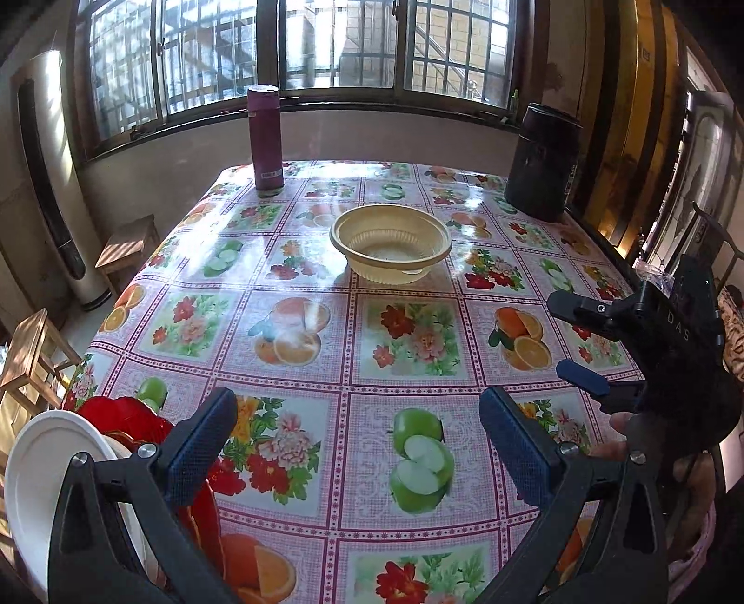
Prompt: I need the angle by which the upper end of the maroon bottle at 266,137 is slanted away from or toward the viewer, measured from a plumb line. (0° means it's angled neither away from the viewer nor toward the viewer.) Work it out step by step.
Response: Ends: upper 263,83; lower 270,191
Axis, lower to upper (right, down, forward): [0.09, -0.72, -0.69]
Up: [0.05, -0.72, -0.69]
Result: 0°

